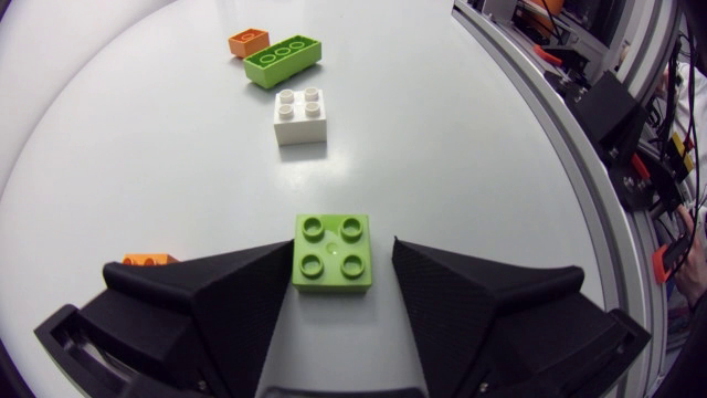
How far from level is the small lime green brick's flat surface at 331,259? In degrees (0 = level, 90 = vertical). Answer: 1 deg
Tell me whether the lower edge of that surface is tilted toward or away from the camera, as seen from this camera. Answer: toward
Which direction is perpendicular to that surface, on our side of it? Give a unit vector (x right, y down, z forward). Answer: x=0.06, y=-0.50, z=-0.87
